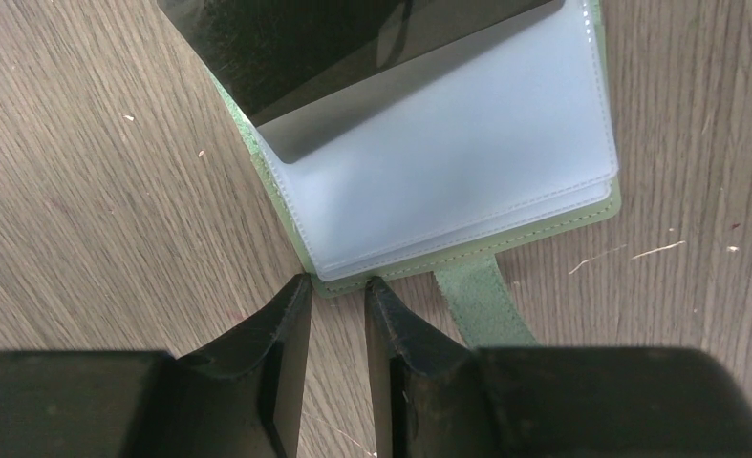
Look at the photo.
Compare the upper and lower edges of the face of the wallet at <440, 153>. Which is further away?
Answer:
the lower edge
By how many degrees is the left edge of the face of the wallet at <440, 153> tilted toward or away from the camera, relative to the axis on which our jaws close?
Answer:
away from the camera by 2 degrees
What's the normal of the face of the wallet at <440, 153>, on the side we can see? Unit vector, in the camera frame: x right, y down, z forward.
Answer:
[0.04, 0.42, -0.91]
